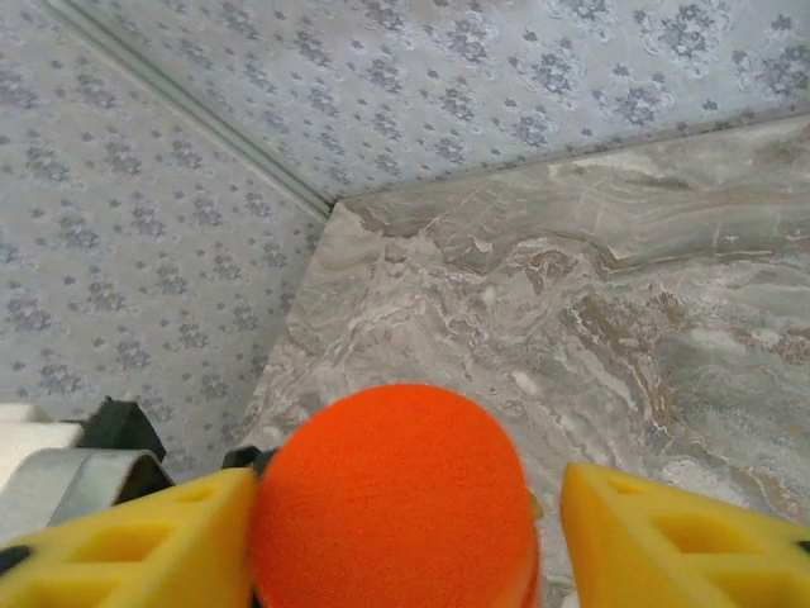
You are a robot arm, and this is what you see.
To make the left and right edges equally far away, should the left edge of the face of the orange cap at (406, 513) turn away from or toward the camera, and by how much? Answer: turn it away from the camera by 2°
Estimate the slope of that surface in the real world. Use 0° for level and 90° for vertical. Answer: 41°
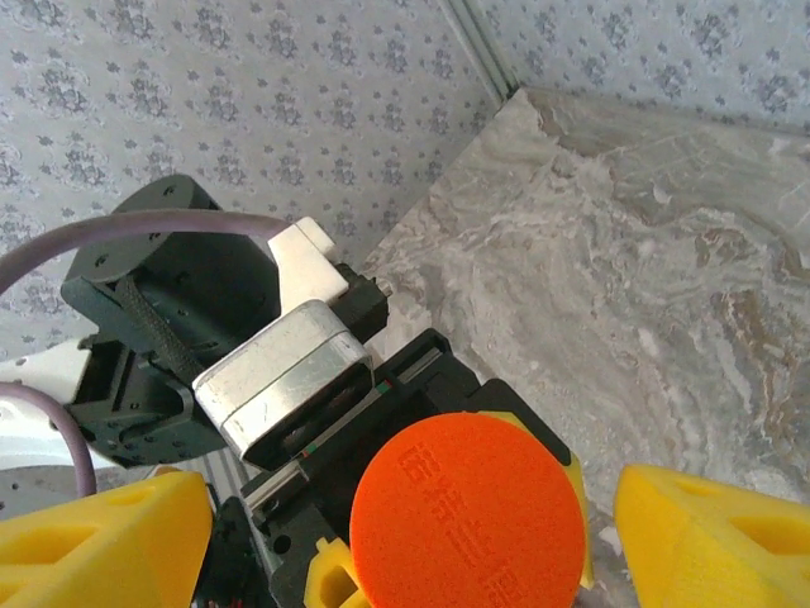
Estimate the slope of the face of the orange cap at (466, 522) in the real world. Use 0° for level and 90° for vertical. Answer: 29°
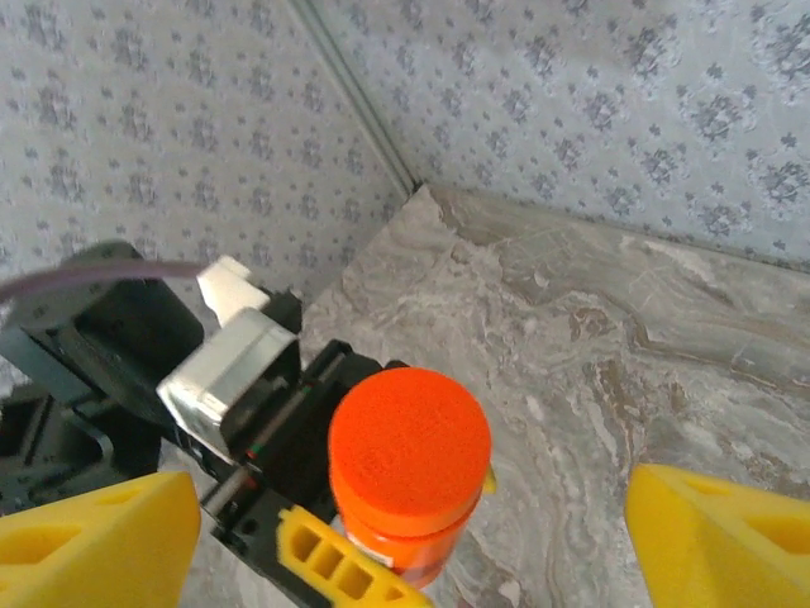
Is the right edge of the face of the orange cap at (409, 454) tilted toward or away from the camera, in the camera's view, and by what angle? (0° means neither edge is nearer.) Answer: away by 3°
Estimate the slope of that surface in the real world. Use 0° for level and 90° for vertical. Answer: 30°
